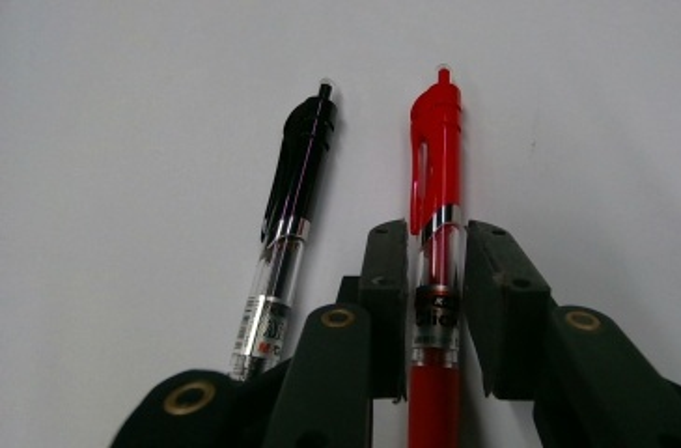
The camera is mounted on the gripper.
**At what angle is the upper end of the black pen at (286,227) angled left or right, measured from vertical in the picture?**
Right by 13°.

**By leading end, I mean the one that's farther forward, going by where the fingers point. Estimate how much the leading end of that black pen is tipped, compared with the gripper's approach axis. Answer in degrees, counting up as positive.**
49

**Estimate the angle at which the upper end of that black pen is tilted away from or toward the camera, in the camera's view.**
Away by 23°.

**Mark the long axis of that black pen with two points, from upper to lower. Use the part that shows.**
(319,80) and (251,381)

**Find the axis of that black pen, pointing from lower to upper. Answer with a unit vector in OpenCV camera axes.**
[0.15, -0.91, 0.38]

